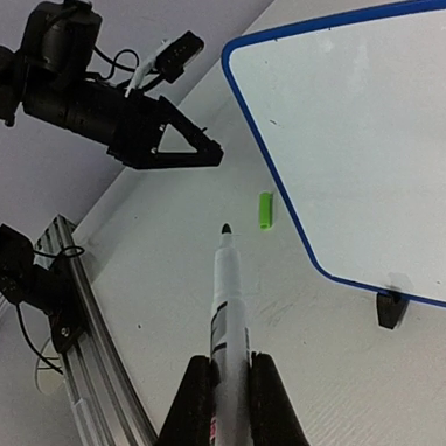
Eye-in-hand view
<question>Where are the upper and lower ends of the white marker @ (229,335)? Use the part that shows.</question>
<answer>(226,224) and (233,445)</answer>
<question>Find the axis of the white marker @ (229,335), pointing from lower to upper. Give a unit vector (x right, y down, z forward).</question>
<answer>x=-0.01, y=-0.58, z=0.82</answer>
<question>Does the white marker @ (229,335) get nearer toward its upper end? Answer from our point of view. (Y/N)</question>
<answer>N</answer>
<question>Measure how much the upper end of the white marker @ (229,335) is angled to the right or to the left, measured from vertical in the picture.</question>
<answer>2° left</answer>
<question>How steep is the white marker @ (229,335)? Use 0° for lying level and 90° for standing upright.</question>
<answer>14°</answer>
